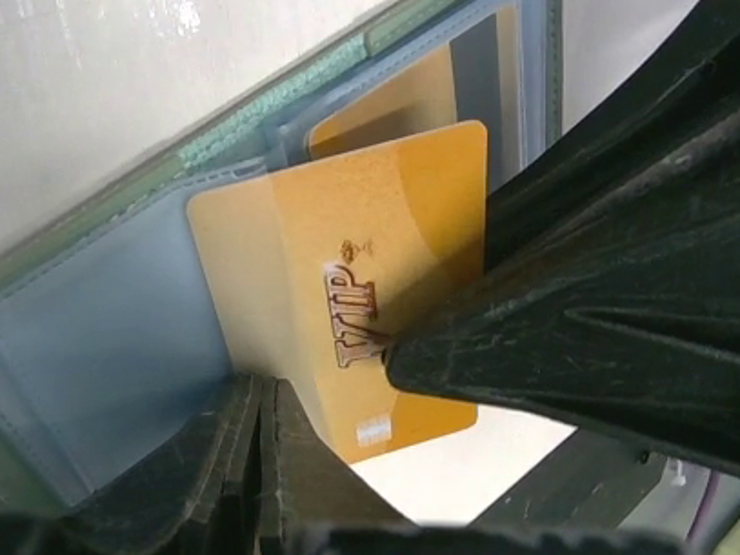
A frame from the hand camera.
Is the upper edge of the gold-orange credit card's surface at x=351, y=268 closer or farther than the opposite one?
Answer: Closer
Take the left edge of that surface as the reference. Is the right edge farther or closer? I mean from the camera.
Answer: Farther
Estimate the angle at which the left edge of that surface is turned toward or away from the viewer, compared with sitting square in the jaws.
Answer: 12 degrees toward
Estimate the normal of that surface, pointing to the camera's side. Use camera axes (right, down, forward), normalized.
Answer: [0.30, 0.54, -0.79]
